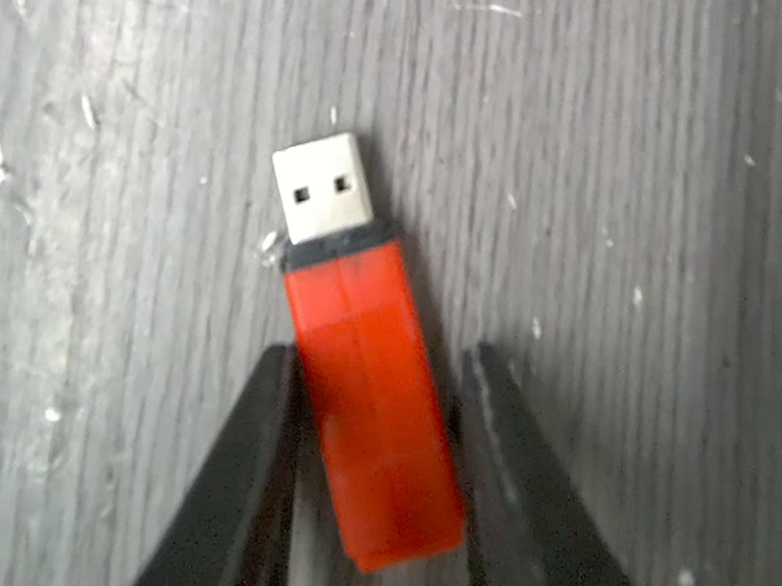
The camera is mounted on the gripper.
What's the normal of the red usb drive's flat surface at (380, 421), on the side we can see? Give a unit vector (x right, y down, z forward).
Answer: x=-0.04, y=0.29, z=-0.96
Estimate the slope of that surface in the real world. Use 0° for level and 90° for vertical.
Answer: 1 deg
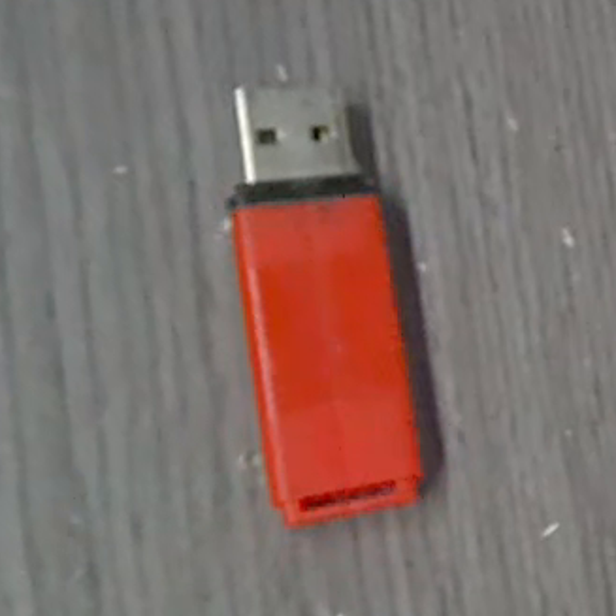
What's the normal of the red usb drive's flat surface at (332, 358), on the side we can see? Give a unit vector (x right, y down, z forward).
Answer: x=-0.01, y=-0.21, z=-0.98
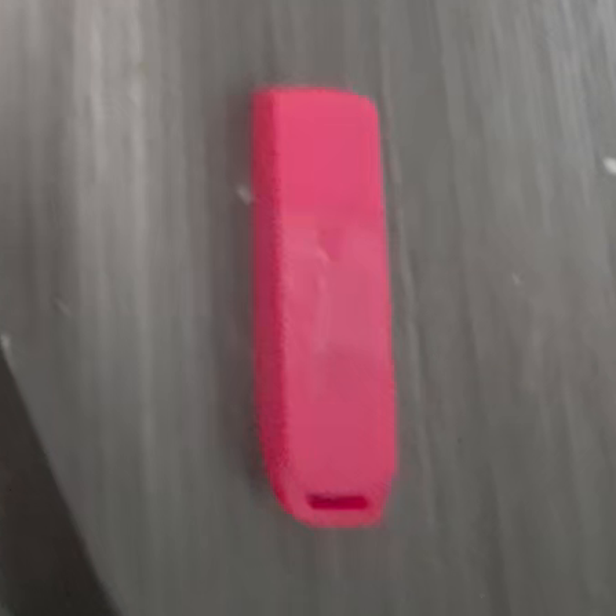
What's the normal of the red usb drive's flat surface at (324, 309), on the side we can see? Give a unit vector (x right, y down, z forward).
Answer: x=0.51, y=0.13, z=-0.85
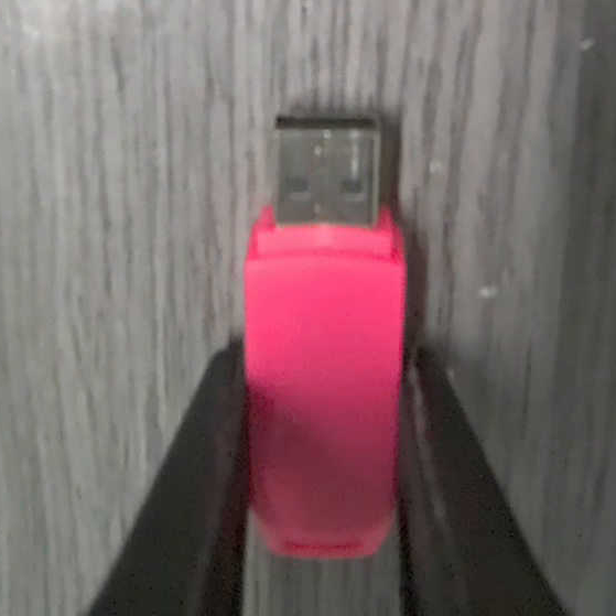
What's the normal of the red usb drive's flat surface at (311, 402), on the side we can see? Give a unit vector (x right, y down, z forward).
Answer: x=-0.09, y=0.59, z=-0.80
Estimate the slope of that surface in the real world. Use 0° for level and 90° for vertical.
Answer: 2 deg
